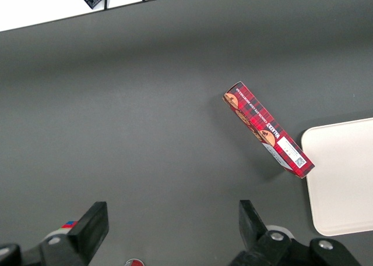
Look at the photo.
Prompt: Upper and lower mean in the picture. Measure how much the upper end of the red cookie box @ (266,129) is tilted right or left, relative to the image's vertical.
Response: left by 40 degrees

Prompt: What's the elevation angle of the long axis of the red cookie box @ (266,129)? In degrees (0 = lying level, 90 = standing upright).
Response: 4 degrees

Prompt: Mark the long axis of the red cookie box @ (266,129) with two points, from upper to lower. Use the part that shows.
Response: (231,87) and (305,176)

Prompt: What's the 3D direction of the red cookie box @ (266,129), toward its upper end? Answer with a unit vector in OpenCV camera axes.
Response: [-0.62, -0.78, 0.07]

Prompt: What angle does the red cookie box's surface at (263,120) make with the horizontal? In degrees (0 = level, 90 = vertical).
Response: 7 degrees

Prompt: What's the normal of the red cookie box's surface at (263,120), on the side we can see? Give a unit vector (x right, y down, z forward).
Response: [-0.16, 0.04, -0.99]

